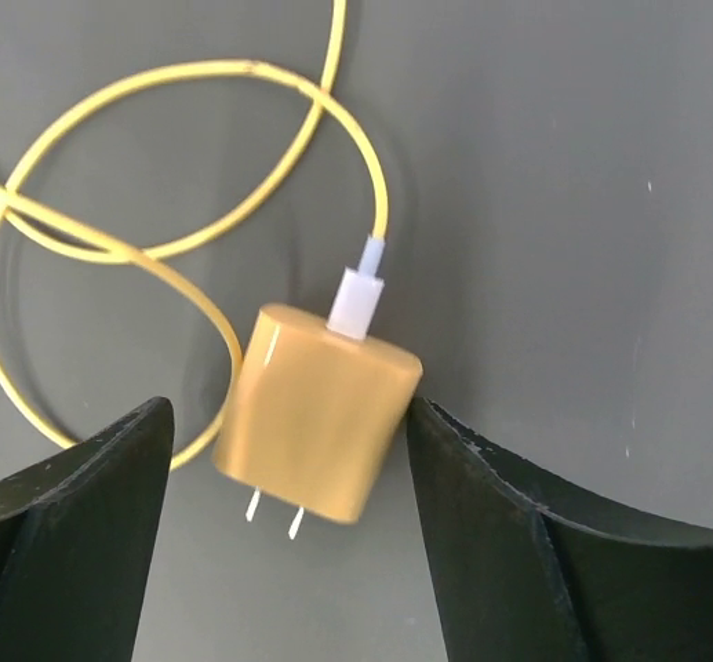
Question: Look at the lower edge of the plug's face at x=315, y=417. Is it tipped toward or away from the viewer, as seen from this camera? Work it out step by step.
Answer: Normal (right, down, forward): (-0.04, 0.11, -0.99)
Result: away from the viewer

